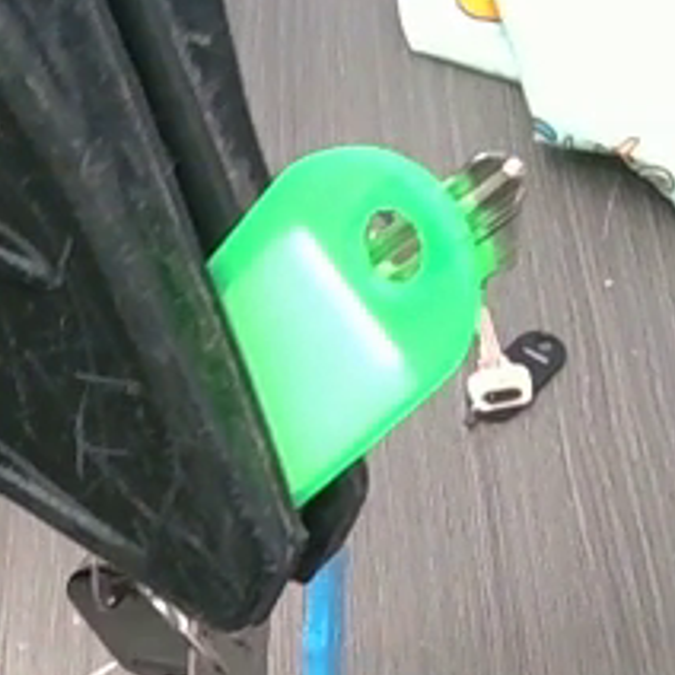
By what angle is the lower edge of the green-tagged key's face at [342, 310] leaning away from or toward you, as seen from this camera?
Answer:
Away by 16 degrees
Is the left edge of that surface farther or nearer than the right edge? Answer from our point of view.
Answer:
Farther
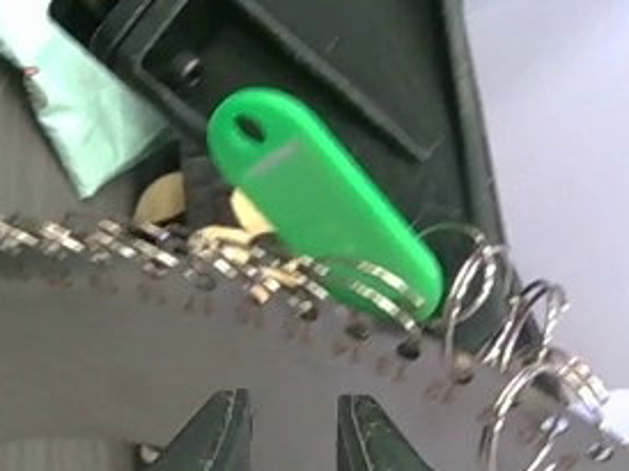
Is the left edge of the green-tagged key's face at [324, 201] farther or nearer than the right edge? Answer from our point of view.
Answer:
Farther
